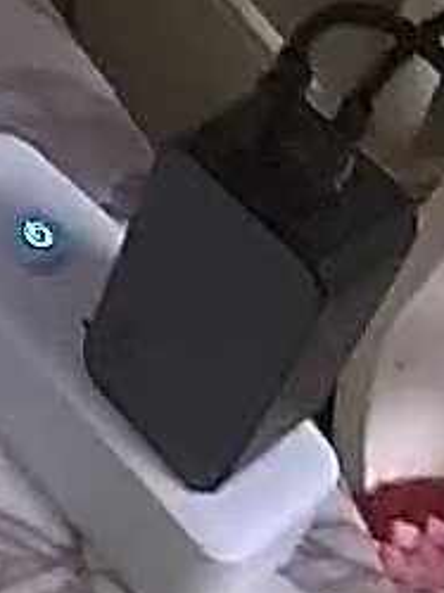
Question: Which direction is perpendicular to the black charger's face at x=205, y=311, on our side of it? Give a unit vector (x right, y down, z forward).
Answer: x=-0.58, y=0.40, z=-0.70

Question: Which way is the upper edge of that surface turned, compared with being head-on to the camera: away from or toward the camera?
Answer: Toward

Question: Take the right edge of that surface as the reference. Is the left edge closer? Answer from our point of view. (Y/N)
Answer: N

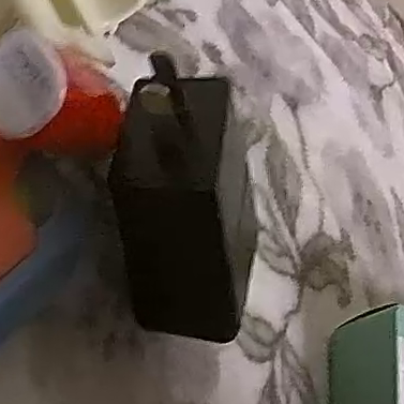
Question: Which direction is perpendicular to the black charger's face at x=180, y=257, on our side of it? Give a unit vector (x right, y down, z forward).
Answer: x=-0.15, y=0.68, z=-0.71

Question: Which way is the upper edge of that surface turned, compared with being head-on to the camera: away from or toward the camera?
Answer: Toward

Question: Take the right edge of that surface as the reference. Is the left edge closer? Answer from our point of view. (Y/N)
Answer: N

